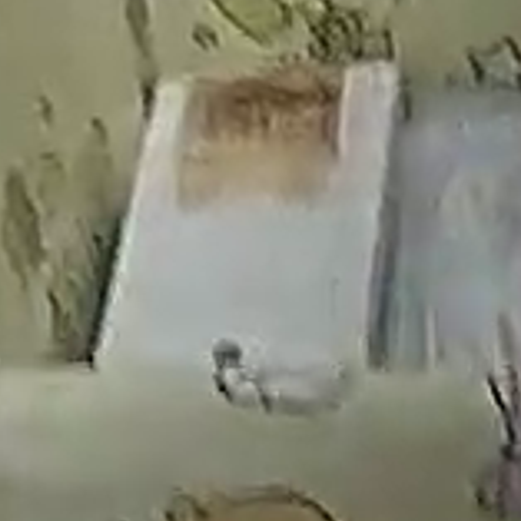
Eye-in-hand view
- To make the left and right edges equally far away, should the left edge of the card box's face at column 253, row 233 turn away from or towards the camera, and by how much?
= turn it towards the camera by 13 deg
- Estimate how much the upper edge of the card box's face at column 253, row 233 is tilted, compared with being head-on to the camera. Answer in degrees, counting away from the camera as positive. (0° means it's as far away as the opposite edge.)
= 44
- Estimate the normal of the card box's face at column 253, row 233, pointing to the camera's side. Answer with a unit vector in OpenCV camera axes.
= [-0.16, -0.68, -0.72]
